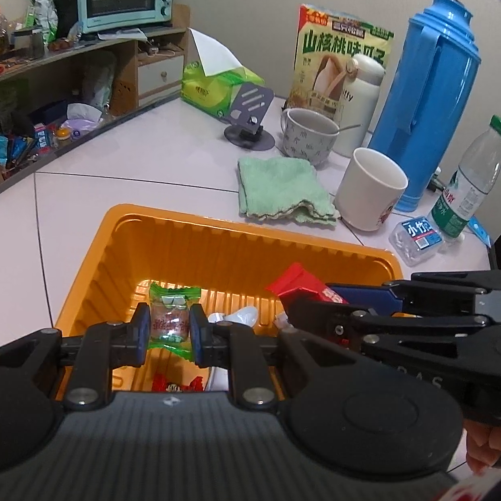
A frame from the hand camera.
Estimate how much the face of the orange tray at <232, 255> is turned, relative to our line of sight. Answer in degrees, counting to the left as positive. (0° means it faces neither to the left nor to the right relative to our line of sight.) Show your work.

Normal (right, down, forward): [0.04, 0.57, -0.82]
Result: 0

